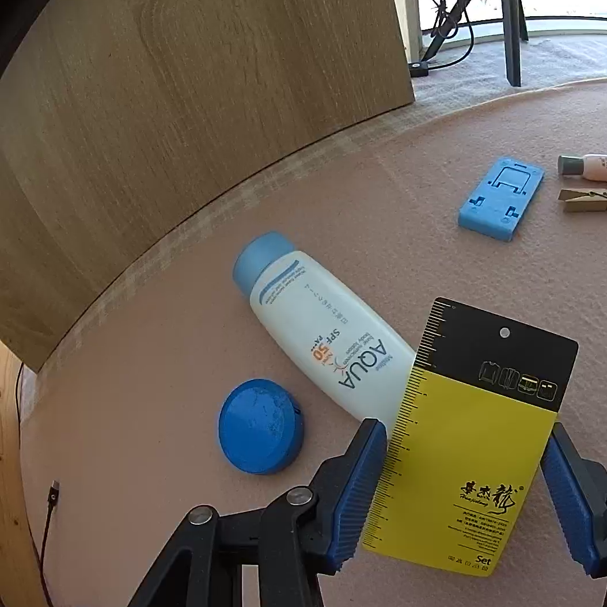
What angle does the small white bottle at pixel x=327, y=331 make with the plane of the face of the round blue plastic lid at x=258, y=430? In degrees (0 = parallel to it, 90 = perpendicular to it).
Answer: 3 deg.
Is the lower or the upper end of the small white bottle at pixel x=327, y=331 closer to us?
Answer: Lower.
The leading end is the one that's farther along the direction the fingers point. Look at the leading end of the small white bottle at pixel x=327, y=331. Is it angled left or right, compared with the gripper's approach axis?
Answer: Left.
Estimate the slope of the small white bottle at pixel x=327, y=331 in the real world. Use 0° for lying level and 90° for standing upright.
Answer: 5 deg.
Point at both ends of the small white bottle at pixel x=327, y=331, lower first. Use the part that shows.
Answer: x=407, y=416 and x=253, y=240
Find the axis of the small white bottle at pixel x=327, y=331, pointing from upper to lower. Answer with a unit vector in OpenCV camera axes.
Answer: x=0.54, y=0.61, z=-0.58
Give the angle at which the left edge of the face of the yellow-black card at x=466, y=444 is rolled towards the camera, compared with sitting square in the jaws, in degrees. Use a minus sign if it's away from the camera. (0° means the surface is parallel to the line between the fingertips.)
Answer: -5
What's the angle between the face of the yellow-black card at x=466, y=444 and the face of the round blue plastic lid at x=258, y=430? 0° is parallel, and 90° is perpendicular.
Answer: 20 deg.
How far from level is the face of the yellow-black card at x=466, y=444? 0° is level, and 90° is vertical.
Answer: 22 deg.
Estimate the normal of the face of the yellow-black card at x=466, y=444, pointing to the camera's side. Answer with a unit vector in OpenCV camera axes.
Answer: x=-0.49, y=-0.13, z=-0.86
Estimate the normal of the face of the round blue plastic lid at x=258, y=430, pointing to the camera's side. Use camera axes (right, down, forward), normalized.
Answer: x=-0.40, y=-0.47, z=-0.79
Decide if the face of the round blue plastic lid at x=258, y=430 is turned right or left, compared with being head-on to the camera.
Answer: Left.
